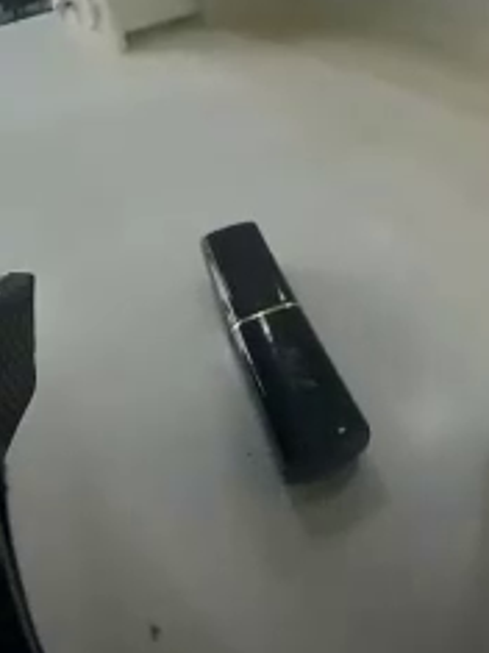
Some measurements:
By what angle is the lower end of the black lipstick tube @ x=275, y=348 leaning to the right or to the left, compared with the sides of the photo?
25° right
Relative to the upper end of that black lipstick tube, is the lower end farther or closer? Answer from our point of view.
closer
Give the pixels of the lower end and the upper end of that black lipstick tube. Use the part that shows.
x=338, y=474 and x=223, y=227
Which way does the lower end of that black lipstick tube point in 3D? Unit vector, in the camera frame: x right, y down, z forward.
[0.33, 0.80, -0.51]
